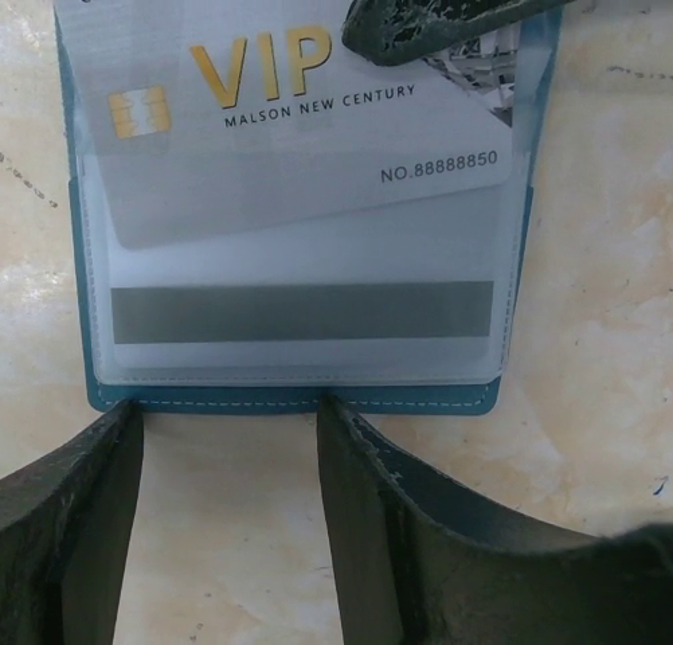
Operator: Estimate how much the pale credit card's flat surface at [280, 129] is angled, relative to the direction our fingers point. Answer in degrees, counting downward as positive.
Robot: -32
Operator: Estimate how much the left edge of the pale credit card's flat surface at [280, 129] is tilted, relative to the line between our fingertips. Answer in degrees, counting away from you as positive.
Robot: -1
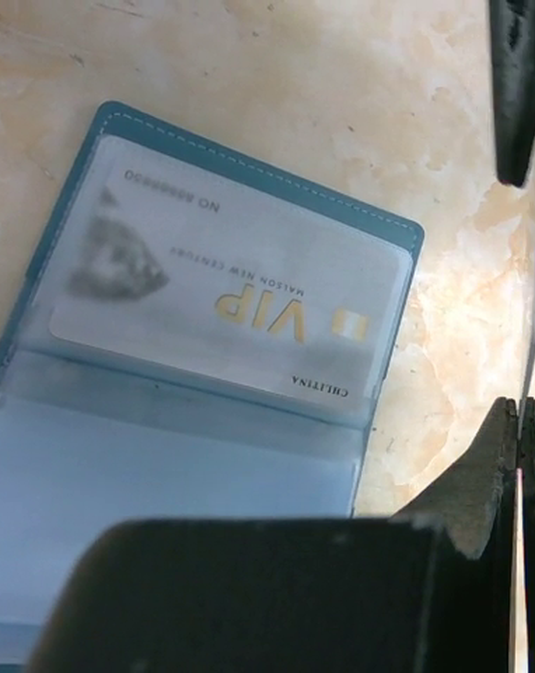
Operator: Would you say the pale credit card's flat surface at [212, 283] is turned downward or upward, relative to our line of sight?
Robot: up
